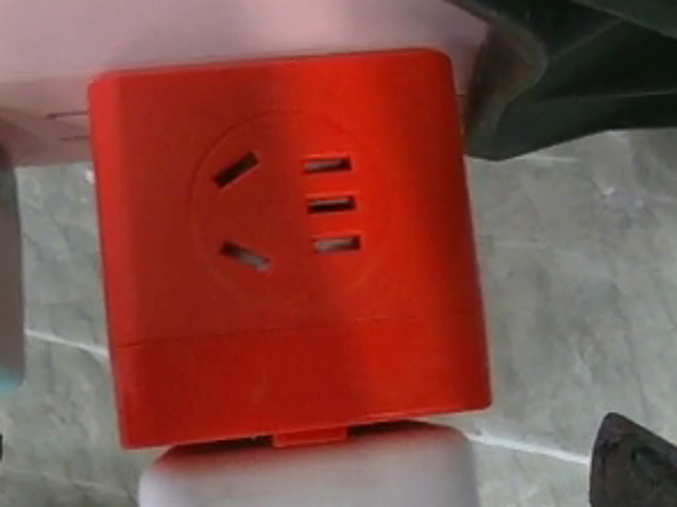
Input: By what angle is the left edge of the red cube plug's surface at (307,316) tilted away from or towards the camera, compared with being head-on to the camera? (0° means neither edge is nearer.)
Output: Towards by 3°.
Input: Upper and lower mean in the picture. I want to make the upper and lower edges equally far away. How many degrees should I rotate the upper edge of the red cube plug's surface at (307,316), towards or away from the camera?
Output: Turn it towards the camera by 7°.
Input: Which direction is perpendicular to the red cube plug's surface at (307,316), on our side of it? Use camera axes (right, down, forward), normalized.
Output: (0.09, -0.18, -0.98)
